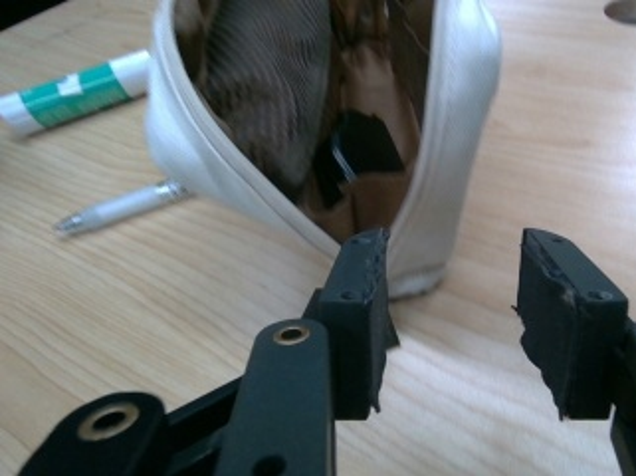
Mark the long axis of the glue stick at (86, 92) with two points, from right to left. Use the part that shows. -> (155, 65) and (6, 123)
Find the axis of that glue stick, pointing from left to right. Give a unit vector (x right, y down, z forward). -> (0.87, -0.49, 0.04)
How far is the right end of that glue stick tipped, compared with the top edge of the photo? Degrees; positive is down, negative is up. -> -21
